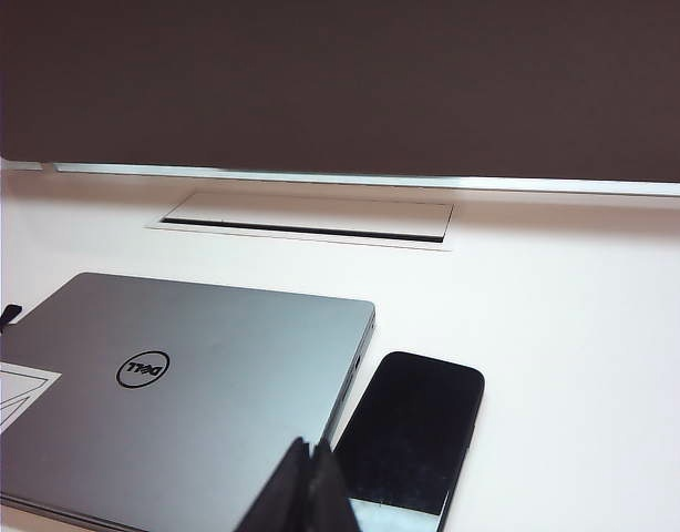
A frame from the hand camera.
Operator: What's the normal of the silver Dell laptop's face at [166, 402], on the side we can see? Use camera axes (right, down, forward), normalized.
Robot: x=-0.10, y=-0.83, z=-0.55
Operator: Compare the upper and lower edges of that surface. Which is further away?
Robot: upper
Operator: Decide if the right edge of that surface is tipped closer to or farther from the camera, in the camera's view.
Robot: closer
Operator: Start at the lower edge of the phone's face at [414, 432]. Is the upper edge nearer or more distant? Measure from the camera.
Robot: more distant
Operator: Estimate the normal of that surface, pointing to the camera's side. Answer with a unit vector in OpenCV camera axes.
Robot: x=-0.09, y=-0.84, z=-0.53
